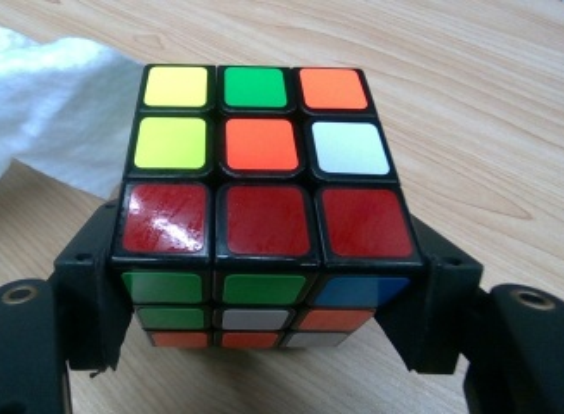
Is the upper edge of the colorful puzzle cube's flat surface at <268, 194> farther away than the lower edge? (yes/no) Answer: yes
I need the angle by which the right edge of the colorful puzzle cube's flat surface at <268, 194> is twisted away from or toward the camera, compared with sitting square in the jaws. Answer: 0 degrees
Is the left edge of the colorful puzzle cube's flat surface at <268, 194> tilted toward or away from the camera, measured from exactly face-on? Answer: toward the camera
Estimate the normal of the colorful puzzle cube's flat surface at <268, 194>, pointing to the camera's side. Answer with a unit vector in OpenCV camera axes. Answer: [0.17, -0.53, -0.83]
